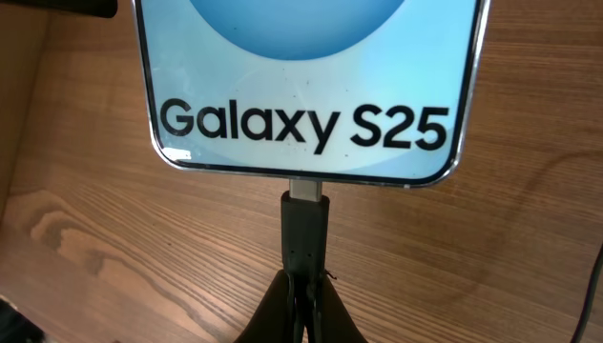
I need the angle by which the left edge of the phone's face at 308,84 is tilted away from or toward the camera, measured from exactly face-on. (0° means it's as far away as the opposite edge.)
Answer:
Away from the camera by 8 degrees.
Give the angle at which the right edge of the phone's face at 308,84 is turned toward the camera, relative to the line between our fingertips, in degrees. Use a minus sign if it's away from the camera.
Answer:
9
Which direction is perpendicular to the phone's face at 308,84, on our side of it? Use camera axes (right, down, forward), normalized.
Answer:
(-0.16, 0.28, -0.95)
